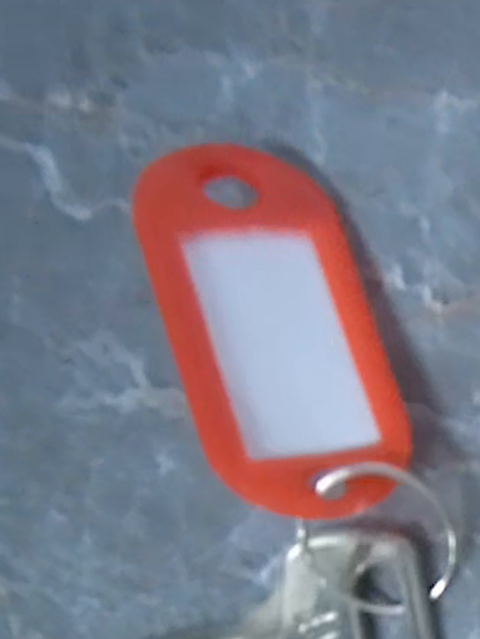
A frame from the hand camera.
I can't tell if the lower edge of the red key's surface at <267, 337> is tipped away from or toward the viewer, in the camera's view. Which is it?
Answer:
Toward the viewer.
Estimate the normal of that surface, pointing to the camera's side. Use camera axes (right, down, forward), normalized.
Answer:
[-0.14, -0.61, -0.78]
